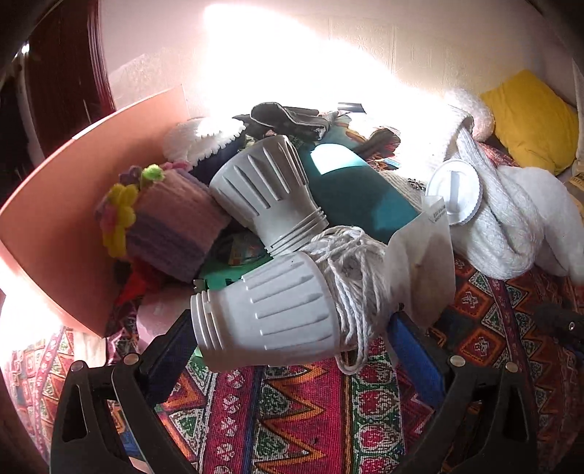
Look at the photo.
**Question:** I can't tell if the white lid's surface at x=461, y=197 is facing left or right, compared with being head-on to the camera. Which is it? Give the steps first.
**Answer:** Normal (right, down, forward): (-0.88, -0.15, -0.45)
Result: Left

